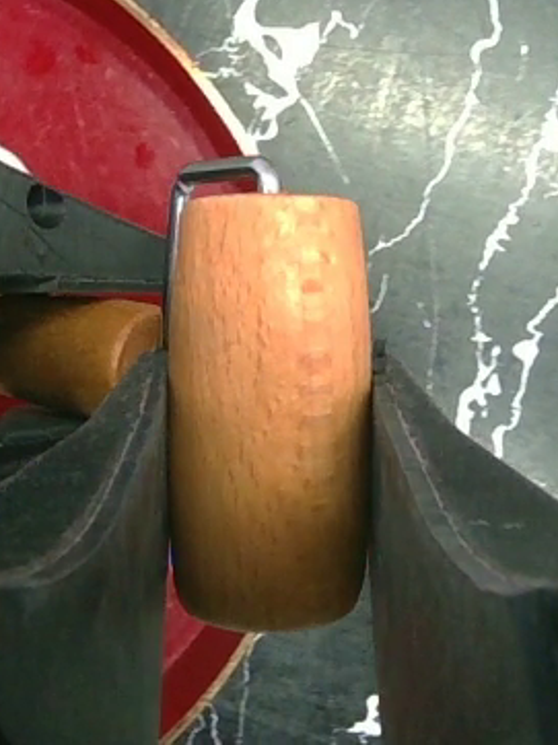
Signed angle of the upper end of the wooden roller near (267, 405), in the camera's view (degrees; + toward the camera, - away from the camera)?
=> 3
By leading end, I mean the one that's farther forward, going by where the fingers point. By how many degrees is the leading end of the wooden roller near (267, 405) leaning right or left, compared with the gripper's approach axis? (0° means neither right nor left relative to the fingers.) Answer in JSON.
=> {"direction": "left", "degrees": 1}
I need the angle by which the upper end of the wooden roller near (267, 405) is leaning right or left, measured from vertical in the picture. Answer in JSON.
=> {"direction": "left", "degrees": 1}
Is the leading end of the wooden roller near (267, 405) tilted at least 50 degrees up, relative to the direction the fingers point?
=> Nope.
